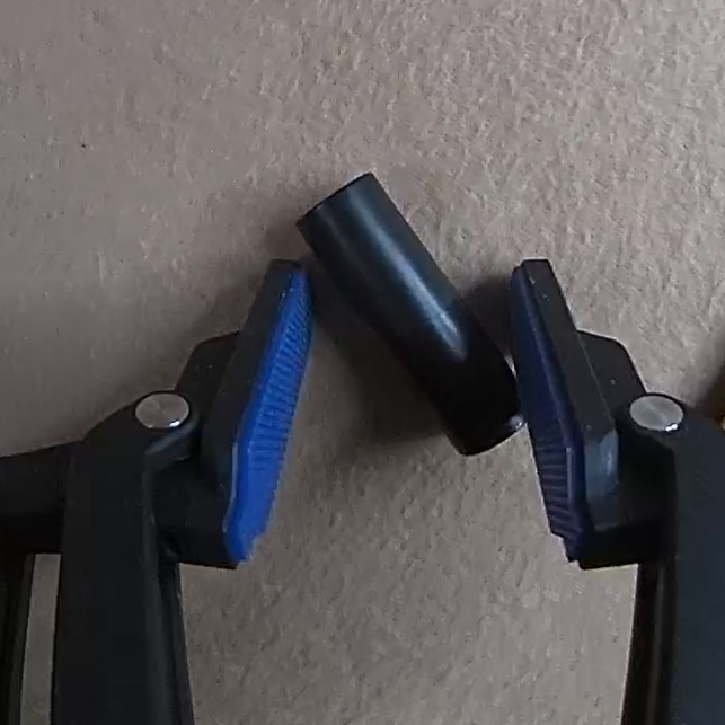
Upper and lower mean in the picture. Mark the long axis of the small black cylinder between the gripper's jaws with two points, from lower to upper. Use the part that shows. column 510, row 435 and column 327, row 197
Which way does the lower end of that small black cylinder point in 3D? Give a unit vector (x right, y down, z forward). (0.59, 0.78, 0.20)
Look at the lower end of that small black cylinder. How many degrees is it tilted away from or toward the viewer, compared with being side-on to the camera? away from the viewer by 12 degrees
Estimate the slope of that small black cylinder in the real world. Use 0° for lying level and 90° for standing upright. 3 degrees
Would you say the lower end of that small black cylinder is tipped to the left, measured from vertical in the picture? no
